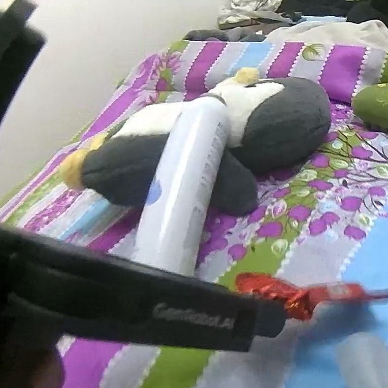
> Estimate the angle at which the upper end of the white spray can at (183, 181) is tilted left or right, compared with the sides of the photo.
right by 17 degrees
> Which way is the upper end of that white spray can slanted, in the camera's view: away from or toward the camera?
away
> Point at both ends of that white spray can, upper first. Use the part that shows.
(214, 94) and (160, 270)
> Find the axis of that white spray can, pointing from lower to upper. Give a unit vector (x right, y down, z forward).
x=0.22, y=-0.85, z=0.49
